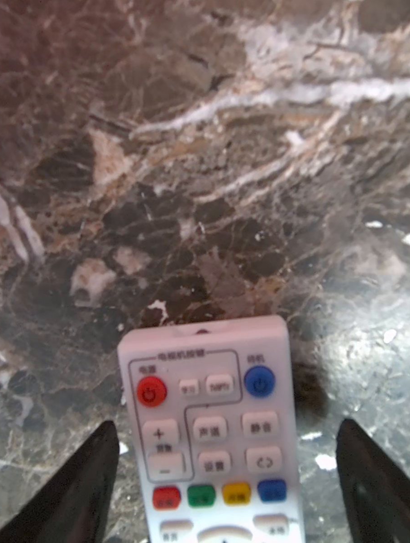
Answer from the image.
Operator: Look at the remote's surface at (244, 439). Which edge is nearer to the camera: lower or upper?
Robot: The upper edge
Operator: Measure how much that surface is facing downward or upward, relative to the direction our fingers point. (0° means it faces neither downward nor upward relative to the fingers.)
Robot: 18° upward
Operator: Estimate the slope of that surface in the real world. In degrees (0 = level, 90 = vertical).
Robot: 3°
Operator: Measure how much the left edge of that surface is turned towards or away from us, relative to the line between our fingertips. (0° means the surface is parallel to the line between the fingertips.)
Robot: 3° away from us
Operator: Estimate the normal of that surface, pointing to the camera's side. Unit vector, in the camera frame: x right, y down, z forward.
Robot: (-0.10, 0.19, -0.98)
